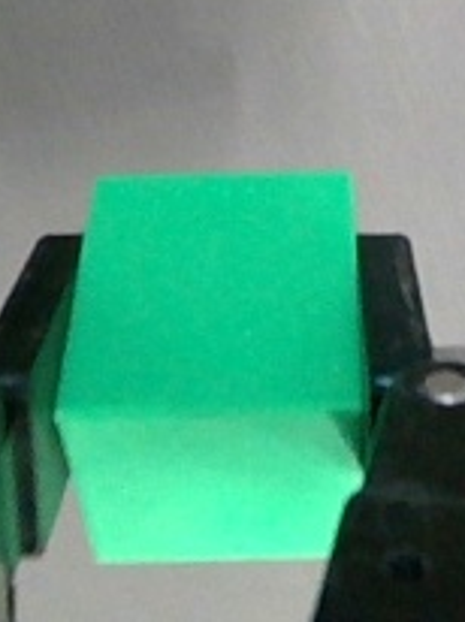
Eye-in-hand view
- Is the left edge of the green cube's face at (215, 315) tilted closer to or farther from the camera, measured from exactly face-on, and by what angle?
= farther by 3°
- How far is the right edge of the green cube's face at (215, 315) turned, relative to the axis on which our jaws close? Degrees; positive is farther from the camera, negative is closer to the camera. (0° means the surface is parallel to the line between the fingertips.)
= 1
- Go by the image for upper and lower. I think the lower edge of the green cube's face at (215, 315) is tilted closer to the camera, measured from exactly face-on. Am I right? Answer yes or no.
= yes
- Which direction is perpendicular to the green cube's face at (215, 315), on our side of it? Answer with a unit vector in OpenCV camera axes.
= (-0.04, -0.56, -0.83)
